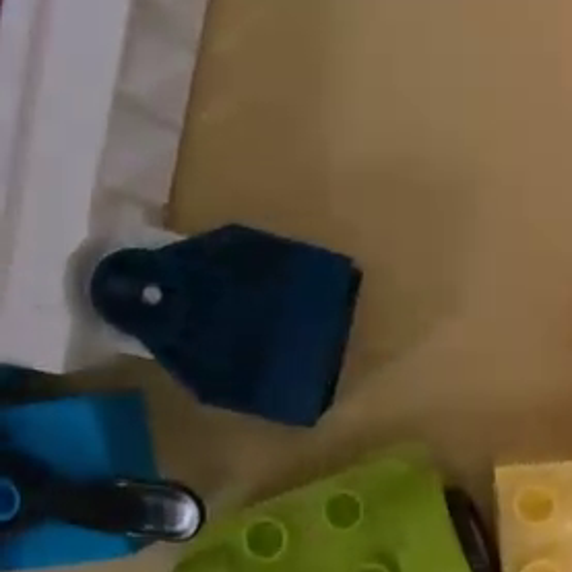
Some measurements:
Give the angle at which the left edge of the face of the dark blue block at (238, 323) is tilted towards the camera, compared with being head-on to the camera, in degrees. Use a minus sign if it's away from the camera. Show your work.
Normal (right, down, forward): (-0.06, -0.07, -1.00)
Result: -6
